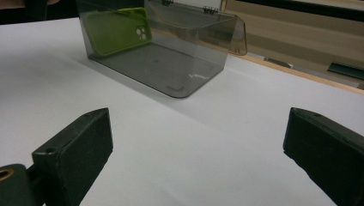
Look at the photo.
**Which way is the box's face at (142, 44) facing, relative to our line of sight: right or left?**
Left

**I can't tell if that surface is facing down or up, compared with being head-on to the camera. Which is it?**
Down

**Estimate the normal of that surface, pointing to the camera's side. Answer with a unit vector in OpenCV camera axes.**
[-0.55, 0.45, -0.70]

